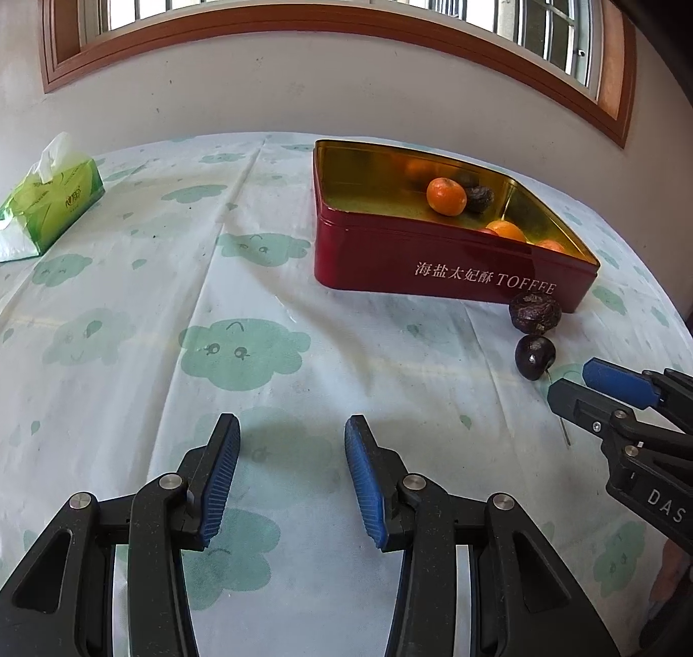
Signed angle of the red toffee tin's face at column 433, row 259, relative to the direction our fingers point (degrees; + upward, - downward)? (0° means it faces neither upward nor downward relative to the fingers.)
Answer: -34
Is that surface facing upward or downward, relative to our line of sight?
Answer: down
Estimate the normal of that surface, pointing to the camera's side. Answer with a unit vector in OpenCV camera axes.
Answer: (0.07, 0.72, -0.69)
